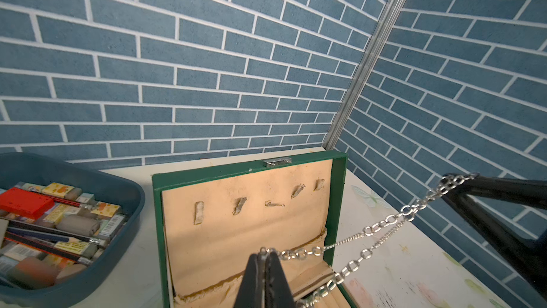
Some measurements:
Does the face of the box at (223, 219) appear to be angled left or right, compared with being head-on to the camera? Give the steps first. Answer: Normal (right, down, forward): (0.62, 0.25, -0.75)
Result: right
